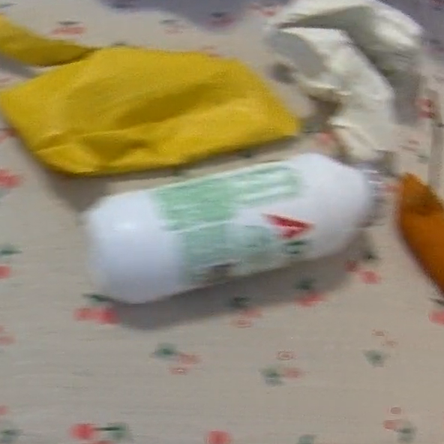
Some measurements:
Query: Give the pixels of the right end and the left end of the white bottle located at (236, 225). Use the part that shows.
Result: (380, 190) and (88, 261)
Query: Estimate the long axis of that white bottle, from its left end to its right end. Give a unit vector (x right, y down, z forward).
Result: x=0.92, y=-0.22, z=0.32
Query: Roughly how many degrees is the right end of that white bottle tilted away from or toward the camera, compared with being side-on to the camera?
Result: away from the camera by 22°
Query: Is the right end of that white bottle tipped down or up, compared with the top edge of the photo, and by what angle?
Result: up by 14°
